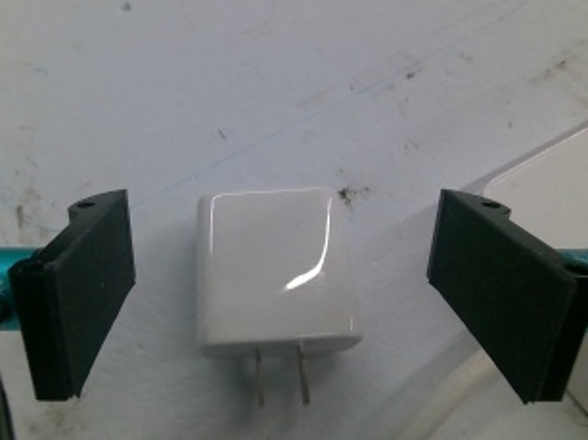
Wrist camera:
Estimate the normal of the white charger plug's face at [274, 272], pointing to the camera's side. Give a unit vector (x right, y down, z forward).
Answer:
(0.09, -0.46, -0.88)
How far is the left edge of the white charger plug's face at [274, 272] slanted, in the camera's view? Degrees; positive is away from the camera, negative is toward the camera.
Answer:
-3
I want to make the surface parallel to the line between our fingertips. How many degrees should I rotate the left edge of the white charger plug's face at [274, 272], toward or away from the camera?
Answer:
Turn it 1 degree toward the camera
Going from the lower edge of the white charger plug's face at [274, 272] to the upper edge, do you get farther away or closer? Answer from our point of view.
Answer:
Farther away
